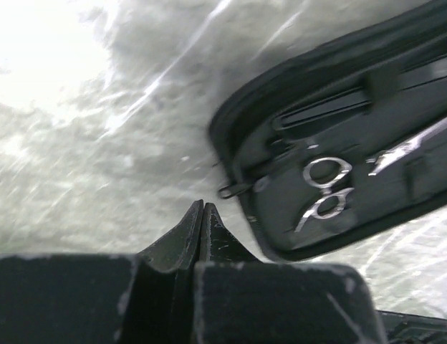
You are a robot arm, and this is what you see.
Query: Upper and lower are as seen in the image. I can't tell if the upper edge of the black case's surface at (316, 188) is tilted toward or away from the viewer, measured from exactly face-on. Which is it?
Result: toward
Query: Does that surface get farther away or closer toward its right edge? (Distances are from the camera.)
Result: farther away
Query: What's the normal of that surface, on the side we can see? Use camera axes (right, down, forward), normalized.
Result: (0.20, 0.58, -0.79)
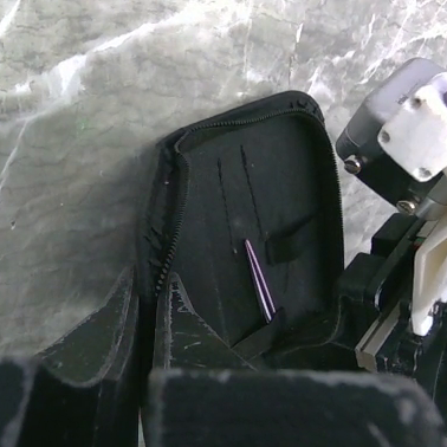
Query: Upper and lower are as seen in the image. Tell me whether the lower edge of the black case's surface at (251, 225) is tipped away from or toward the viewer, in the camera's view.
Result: away
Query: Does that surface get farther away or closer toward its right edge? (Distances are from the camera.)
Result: farther away
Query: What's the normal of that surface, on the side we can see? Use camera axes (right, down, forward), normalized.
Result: (0.62, 0.21, -0.75)
